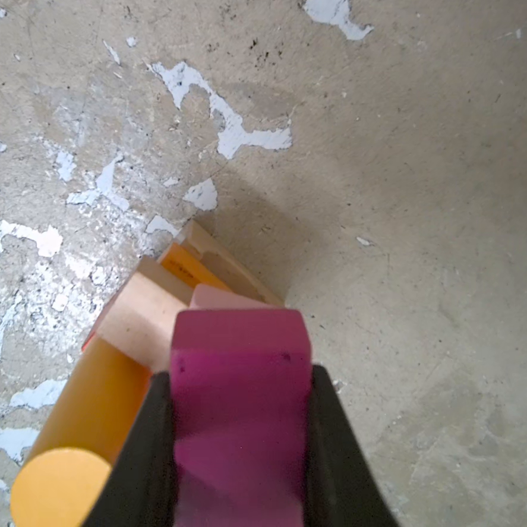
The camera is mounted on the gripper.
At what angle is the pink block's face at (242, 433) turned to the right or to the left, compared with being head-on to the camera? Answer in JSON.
{"direction": "right", "degrees": 3}

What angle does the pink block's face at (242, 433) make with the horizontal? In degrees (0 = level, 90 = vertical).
2 degrees

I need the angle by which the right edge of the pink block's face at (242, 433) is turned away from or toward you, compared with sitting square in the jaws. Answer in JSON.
{"direction": "none", "degrees": 0}

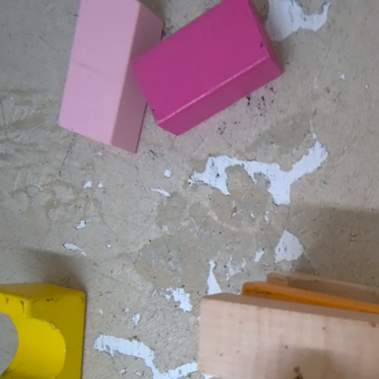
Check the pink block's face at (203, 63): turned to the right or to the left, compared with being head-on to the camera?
left

